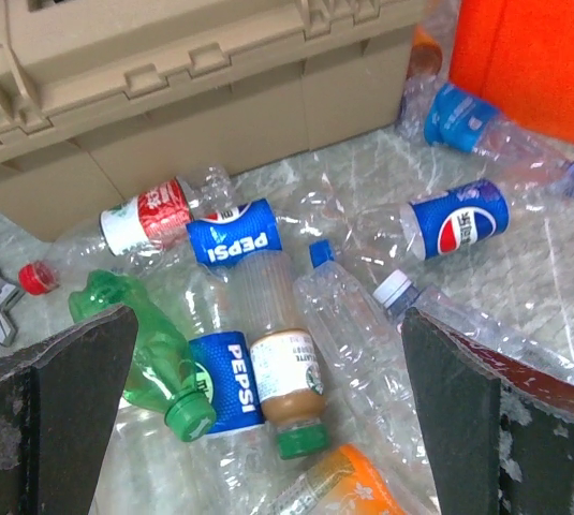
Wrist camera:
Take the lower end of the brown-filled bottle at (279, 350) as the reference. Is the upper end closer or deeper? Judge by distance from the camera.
Deeper.
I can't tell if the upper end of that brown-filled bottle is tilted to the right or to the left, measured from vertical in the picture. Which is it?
To the left.
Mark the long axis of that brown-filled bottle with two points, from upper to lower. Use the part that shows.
(255, 252) and (305, 455)
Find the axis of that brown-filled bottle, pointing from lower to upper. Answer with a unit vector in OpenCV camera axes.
x=-0.24, y=-0.88, z=0.42
